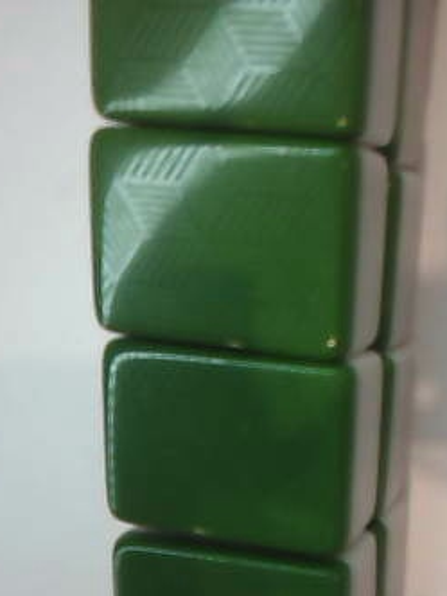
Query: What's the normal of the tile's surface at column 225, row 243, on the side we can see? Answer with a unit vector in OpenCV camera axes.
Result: (-0.46, 0.08, -0.89)
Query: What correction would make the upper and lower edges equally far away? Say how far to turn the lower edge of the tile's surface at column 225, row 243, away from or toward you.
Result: turn it toward me by 1 deg
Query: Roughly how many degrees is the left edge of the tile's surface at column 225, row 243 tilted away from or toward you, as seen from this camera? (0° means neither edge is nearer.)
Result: away by 27 deg
